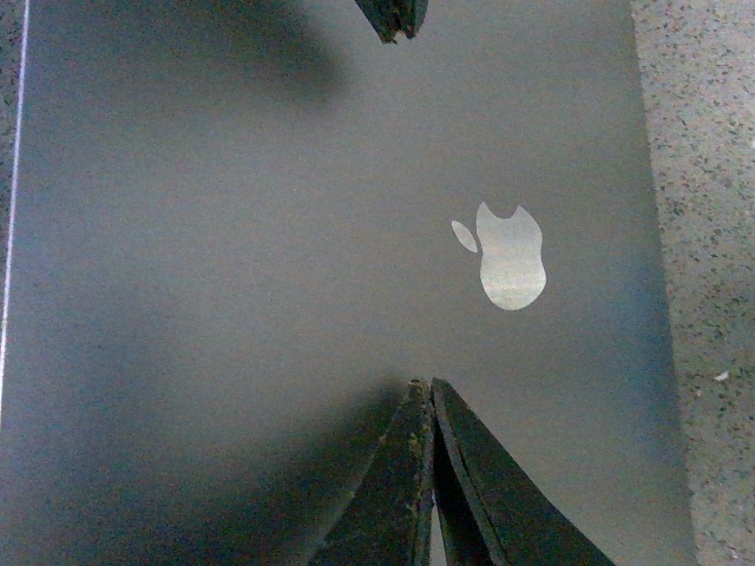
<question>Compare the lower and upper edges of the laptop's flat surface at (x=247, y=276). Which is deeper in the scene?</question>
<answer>the upper edge</answer>
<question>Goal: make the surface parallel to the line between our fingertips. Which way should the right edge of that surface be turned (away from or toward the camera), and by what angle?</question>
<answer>turn it toward the camera by 36 deg</answer>
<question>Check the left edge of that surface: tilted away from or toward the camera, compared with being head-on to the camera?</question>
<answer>toward the camera</answer>
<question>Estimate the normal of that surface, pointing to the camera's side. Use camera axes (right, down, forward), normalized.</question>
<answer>[0.60, -0.14, -0.79]</answer>
